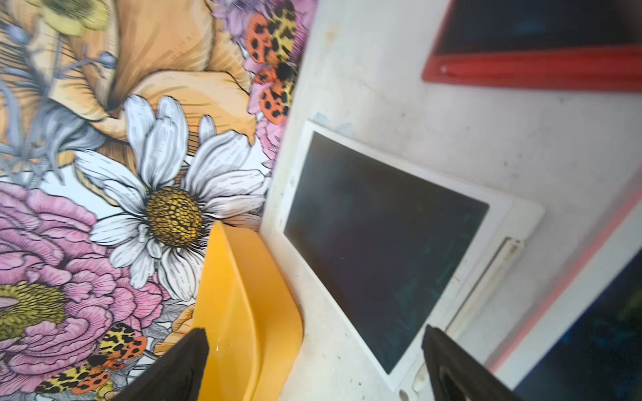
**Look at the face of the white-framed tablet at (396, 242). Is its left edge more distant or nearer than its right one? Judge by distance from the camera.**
more distant

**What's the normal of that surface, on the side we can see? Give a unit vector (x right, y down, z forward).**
x=-0.77, y=-0.10, z=-0.63

